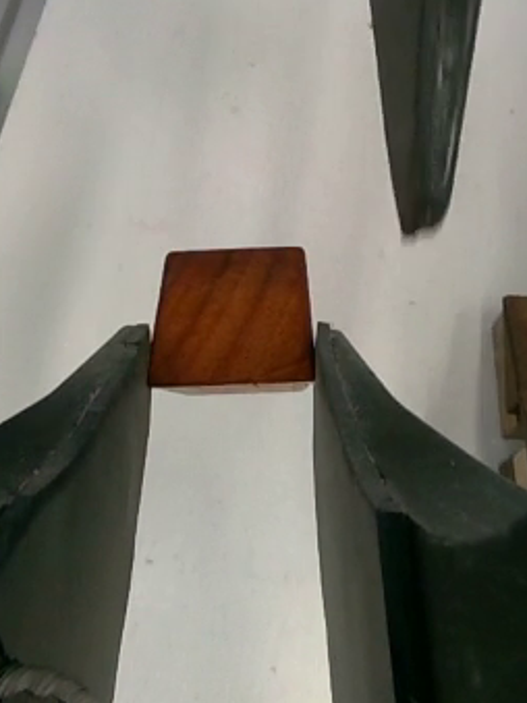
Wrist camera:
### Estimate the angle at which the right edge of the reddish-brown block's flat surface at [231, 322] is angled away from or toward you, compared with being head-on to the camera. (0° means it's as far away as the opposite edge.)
2 degrees toward

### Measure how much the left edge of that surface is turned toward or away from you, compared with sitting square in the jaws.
0 degrees

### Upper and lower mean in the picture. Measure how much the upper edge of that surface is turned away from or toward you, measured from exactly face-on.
49 degrees away

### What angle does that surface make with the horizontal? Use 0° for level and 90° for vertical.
28 degrees

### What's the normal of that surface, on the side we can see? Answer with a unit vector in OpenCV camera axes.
[0.00, -0.73, -0.68]

